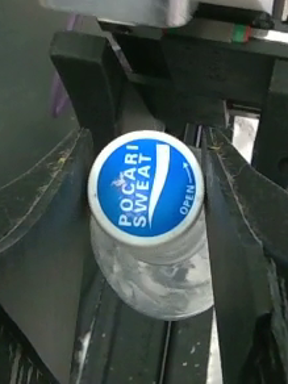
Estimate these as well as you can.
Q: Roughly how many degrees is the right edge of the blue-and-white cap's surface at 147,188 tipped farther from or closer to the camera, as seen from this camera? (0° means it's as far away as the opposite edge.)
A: Closer by 5°.
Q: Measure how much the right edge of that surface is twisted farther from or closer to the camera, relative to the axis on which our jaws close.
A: Closer by 3°.
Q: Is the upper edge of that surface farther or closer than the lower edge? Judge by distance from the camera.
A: Farther.
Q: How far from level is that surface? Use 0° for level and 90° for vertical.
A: 19°.
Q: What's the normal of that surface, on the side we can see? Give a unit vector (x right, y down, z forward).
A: (-0.10, -0.26, -0.96)
